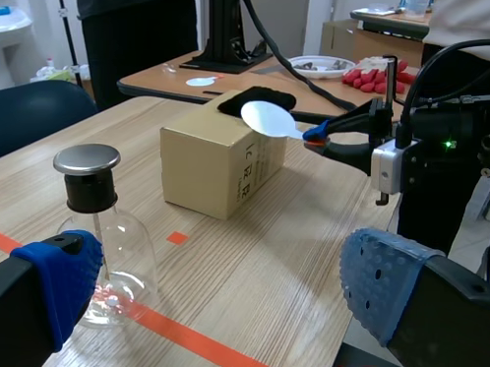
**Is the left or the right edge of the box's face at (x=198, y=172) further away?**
left

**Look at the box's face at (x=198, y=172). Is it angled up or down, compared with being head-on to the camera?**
down

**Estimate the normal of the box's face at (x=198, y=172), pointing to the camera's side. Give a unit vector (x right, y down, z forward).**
x=-0.45, y=0.40, z=-0.79

